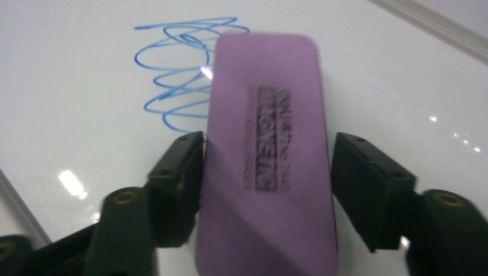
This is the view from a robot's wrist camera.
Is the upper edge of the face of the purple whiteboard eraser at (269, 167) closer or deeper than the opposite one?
deeper
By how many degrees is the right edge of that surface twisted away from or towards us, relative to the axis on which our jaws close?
2° towards
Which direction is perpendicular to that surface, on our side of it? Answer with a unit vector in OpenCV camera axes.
[-0.02, -0.30, -0.95]
